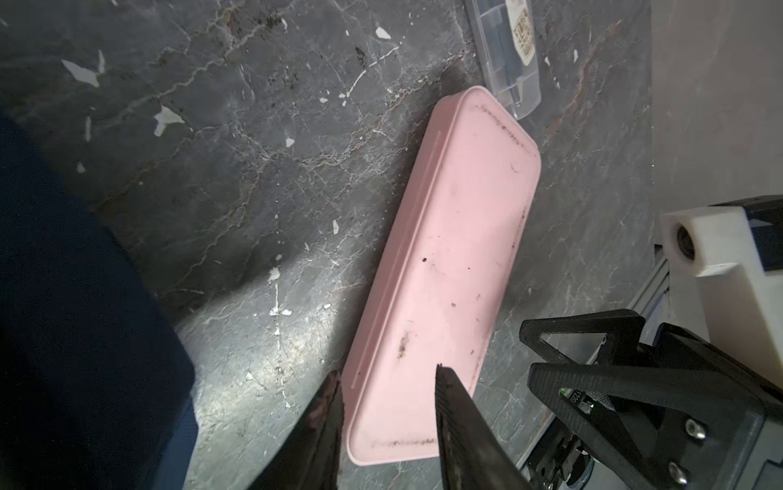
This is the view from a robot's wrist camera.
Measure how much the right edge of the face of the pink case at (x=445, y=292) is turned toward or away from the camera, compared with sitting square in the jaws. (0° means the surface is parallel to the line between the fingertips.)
31° away
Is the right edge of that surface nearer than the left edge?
nope
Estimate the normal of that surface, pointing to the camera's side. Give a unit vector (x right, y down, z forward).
x=0.52, y=0.13, z=-0.84
